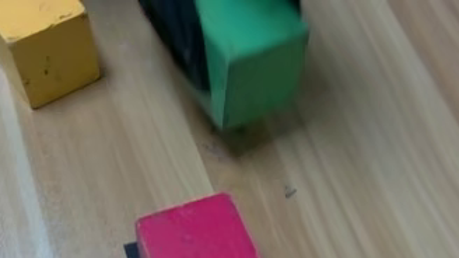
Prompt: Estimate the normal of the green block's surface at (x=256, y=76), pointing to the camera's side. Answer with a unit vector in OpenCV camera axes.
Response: (0.49, 0.67, -0.56)

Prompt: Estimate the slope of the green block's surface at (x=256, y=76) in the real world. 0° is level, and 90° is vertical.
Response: 90 deg

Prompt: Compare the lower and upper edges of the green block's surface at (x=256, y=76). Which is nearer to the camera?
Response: upper

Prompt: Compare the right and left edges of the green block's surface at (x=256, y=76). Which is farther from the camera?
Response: right

